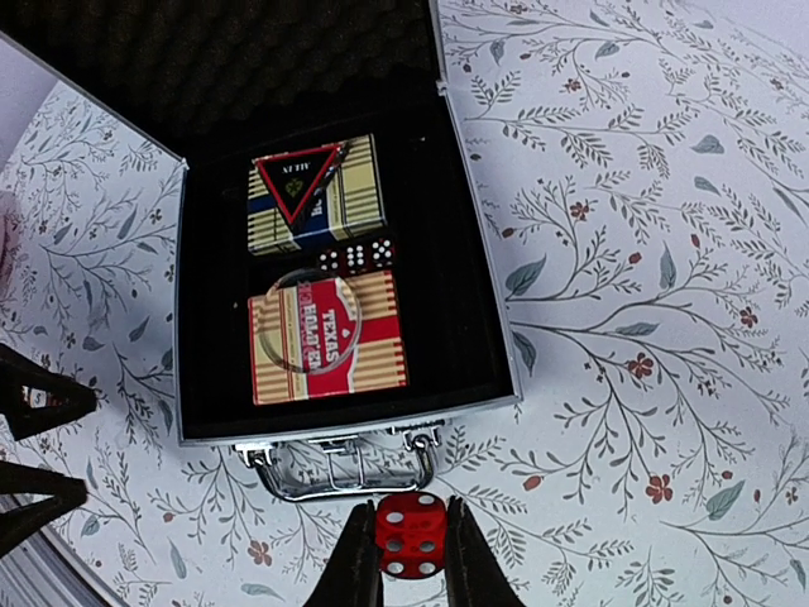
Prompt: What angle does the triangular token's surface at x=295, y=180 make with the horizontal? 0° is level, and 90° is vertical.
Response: 1 deg.

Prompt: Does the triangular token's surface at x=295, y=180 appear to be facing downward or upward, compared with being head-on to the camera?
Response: Upward.

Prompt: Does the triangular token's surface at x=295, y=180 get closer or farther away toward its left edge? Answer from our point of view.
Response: Farther away.

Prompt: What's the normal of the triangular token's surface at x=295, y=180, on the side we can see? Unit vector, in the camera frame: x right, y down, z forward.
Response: [-0.18, -0.25, -0.95]

